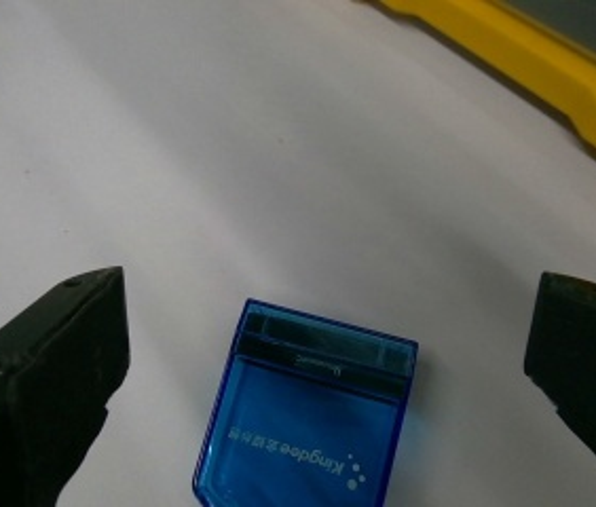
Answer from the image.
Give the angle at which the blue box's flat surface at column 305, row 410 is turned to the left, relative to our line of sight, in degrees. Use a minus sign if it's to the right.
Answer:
4
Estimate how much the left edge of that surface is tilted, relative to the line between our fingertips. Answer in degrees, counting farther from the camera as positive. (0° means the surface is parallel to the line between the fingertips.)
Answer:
7
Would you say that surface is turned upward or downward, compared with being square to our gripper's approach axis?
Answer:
Upward
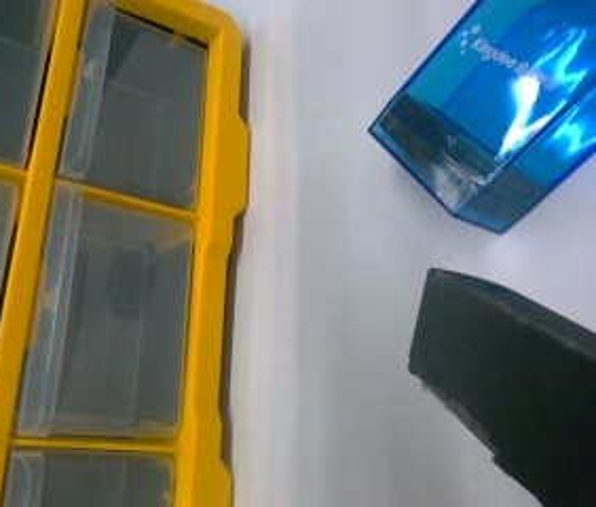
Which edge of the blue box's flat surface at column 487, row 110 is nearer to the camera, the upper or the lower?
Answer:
The lower edge
